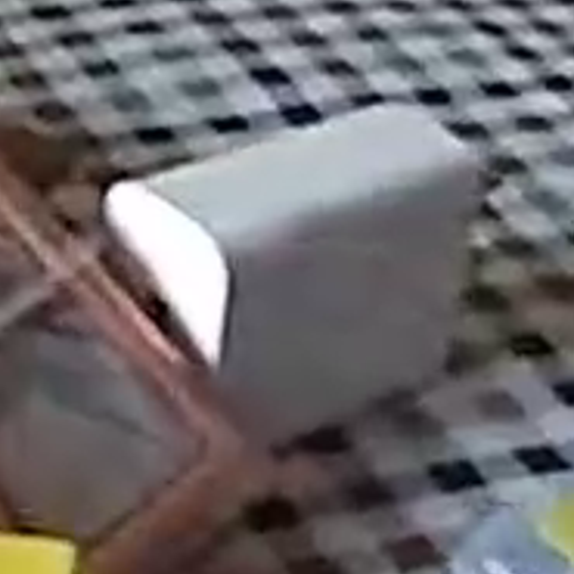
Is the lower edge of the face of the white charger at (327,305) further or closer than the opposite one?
Further.

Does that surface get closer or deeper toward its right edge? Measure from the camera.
Deeper.

